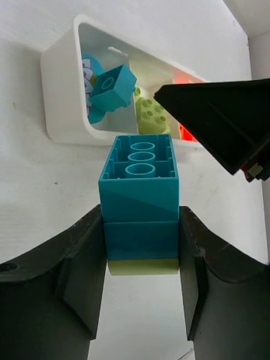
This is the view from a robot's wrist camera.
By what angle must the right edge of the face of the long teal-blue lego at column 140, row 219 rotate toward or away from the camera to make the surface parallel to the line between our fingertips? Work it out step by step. Normal (right, down, forward): [-0.06, 0.38, -0.92]
Line between the fingertips: [1.00, -0.01, -0.08]
Result: Turn it toward the camera by 1°.
